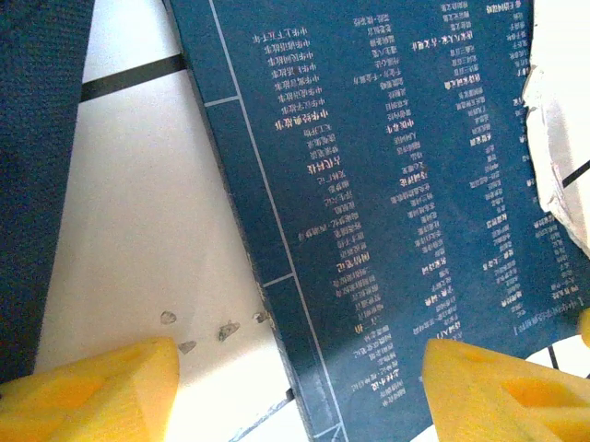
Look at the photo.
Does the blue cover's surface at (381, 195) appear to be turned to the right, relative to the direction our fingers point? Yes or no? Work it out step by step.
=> Normal (right, down, forward): [0.40, 0.02, -0.92]
Fingers: [0.00, -0.44, 0.90]
Result: yes
